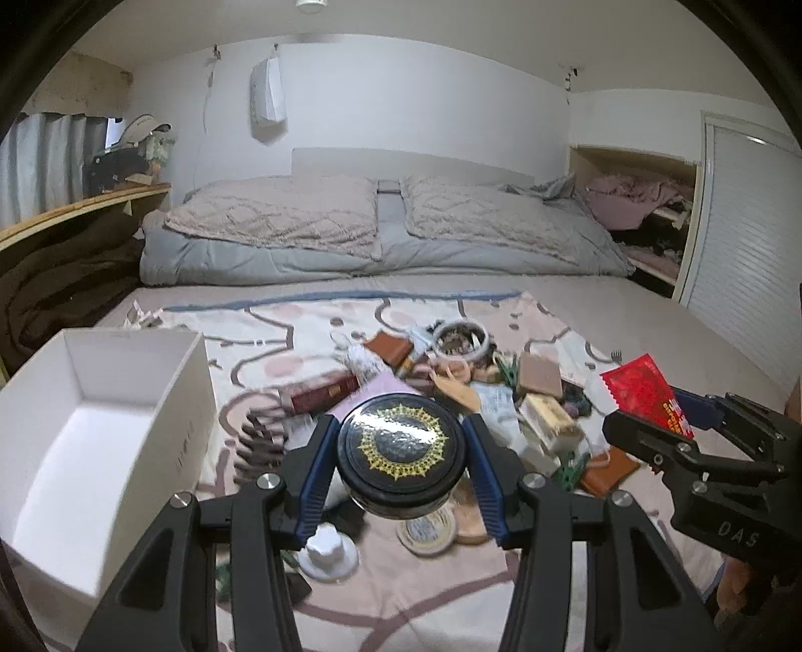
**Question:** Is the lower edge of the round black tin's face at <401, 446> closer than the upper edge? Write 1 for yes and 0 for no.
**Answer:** 1

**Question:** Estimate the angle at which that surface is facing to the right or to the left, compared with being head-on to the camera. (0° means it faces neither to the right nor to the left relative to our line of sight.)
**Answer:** 2° to the right

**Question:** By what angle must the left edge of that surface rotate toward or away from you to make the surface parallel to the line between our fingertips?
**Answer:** 0°

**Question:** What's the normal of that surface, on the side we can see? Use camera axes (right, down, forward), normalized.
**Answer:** [0.03, -0.79, -0.61]

